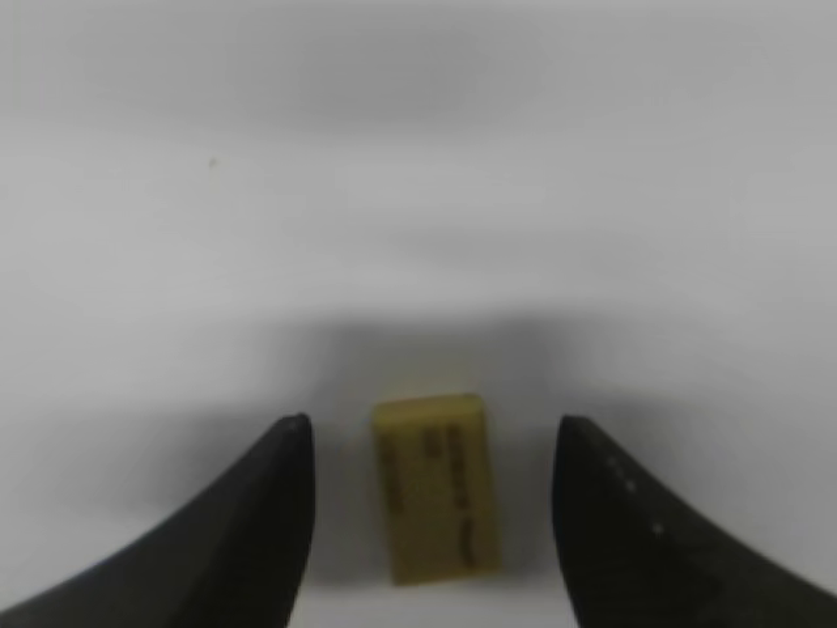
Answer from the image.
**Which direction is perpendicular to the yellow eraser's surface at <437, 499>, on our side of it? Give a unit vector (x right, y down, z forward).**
[0.06, 0.10, -0.99]

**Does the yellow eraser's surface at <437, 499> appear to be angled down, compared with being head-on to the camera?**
yes

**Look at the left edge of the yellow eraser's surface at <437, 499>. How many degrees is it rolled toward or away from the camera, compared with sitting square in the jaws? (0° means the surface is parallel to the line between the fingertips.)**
4 degrees toward

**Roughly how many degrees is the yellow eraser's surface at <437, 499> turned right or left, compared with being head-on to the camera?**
6 degrees right

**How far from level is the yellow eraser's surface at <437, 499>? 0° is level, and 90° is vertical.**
2 degrees

